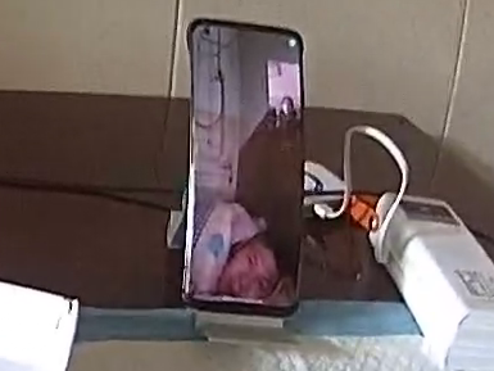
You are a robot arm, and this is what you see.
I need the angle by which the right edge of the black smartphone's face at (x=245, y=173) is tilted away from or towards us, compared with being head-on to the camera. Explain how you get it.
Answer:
Normal (right, down, forward): x=0.32, y=-0.08, z=-0.94
Result: 19 deg away.
